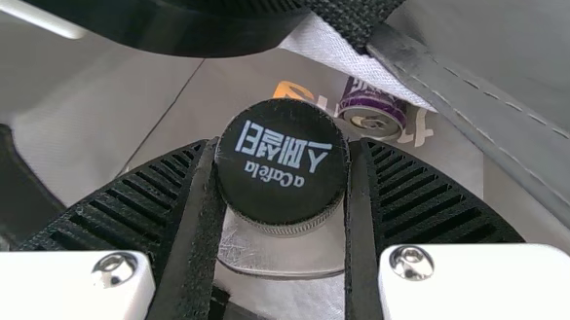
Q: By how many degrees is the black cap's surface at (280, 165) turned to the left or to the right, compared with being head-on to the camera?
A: 8° left
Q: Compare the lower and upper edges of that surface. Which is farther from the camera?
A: upper
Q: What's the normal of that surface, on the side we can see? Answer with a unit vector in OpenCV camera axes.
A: x=-0.12, y=-0.18, z=-0.98
